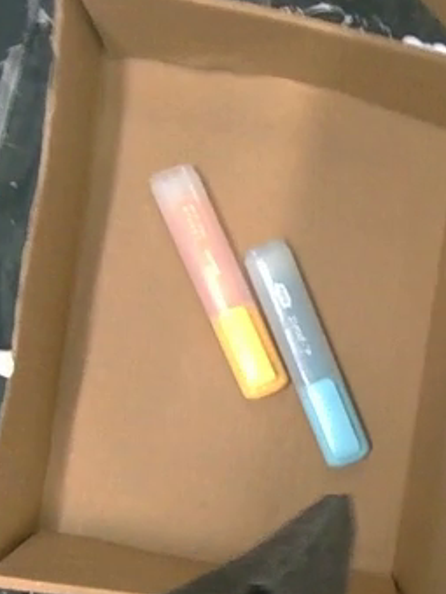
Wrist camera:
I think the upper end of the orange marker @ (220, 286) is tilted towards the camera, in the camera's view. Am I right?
No.
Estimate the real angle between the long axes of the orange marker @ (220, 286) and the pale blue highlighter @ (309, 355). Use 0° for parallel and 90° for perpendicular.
6°.
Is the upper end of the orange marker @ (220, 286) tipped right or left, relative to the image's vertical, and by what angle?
24° left.
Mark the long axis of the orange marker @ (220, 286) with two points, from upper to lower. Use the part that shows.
(167, 169) and (269, 394)
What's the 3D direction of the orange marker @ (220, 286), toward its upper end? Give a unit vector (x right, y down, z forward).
[-0.38, -0.91, 0.15]
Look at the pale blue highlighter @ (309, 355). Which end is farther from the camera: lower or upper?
Upper.
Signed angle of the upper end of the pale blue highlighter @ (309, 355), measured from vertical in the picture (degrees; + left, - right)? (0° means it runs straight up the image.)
21
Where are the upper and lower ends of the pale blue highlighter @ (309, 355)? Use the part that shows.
(265, 242) and (350, 464)
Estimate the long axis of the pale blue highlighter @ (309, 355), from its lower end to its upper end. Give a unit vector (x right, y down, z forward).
[-0.32, -0.92, 0.24]
